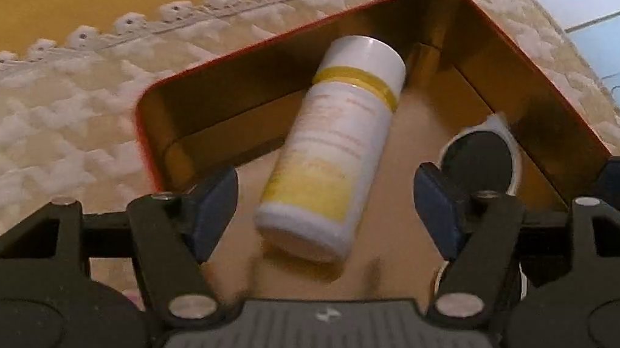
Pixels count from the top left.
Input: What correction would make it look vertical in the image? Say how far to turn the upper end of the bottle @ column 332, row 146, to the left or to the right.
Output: Turn it 19 degrees to the left
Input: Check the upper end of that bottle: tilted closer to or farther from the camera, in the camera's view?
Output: Farther from the camera
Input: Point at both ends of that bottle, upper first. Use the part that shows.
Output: column 370, row 37 and column 293, row 255
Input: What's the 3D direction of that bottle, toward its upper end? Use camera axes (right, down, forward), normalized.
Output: (0.32, -0.86, 0.40)
